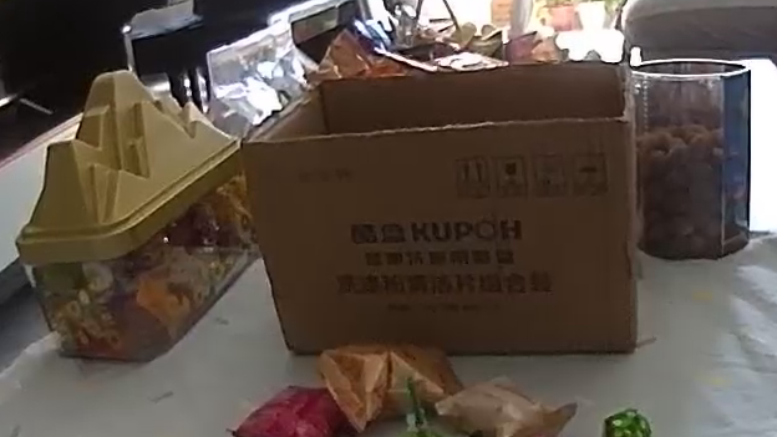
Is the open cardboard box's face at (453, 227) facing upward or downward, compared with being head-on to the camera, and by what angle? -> 26 deg downward
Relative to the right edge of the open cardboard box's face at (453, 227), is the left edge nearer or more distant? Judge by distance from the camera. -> more distant
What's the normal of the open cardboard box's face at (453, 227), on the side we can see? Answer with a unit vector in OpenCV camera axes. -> (-0.28, 0.43, -0.86)
